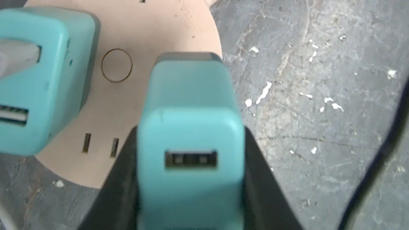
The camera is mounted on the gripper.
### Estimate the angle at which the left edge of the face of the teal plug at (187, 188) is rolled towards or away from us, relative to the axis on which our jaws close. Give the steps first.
Normal (right, down, forward): [0.07, 0.46, -0.88]
Line between the fingertips: [1.00, -0.02, 0.05]
Result: Towards us by 1 deg

